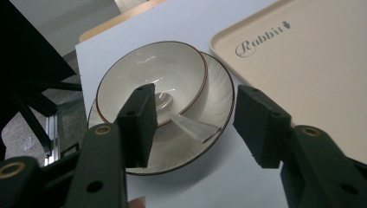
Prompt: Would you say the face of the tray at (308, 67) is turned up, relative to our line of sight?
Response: Yes

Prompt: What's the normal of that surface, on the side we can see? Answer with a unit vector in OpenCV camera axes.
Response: [-0.23, -0.58, -0.78]

